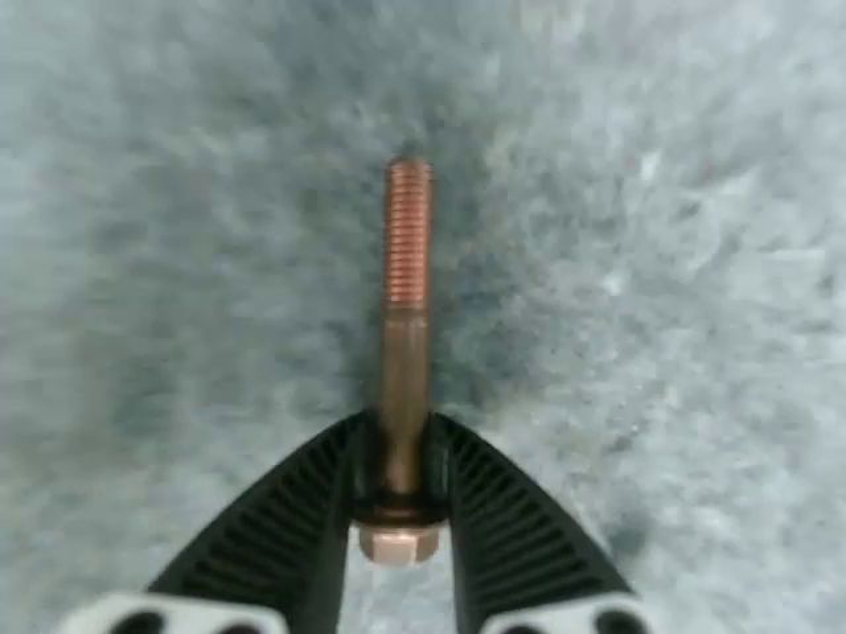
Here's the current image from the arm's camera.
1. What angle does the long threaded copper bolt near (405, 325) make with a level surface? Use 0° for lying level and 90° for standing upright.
11°
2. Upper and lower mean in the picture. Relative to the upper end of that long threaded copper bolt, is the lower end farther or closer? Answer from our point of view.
closer
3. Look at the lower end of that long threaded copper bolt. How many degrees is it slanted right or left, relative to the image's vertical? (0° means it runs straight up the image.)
2° left
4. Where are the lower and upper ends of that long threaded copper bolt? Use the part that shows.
(399, 493) and (411, 159)
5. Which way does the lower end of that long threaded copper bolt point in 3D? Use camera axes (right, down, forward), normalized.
x=-0.03, y=0.98, z=-0.21
